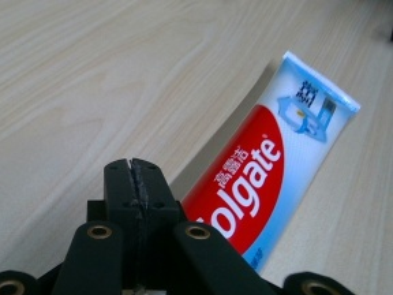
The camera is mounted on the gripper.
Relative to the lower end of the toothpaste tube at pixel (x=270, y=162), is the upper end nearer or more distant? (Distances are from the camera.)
more distant
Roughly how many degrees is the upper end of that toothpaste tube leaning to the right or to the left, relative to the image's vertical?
32° right
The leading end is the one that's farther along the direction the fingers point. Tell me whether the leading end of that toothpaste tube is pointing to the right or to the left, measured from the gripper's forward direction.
right
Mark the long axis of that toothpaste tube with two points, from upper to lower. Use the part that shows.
(x=330, y=64) and (x=218, y=246)
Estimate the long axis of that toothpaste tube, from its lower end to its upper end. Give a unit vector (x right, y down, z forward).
[0.47, -0.58, 0.67]
